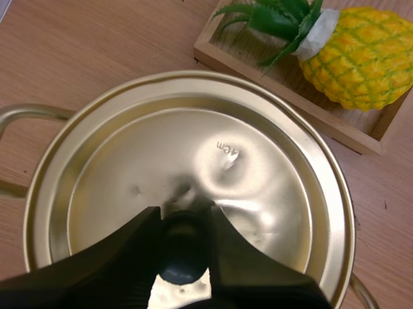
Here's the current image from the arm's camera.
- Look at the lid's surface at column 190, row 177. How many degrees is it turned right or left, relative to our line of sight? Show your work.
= Normal (right, down, forward): (-0.03, 0.04, -1.00)
Result: Left by 5°
